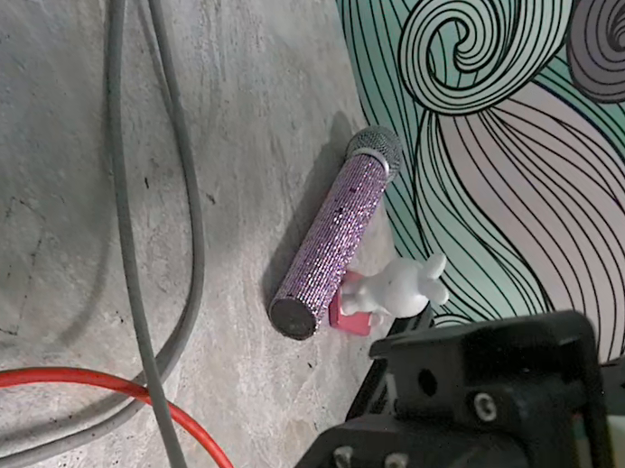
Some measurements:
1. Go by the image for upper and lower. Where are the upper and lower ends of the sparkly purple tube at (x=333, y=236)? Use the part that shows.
(x=388, y=129) and (x=284, y=333)
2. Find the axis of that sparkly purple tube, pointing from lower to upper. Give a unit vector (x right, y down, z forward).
[0.33, -0.56, 0.76]
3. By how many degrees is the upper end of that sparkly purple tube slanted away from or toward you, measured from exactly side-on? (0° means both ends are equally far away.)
away by 52 degrees
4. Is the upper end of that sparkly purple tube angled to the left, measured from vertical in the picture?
no
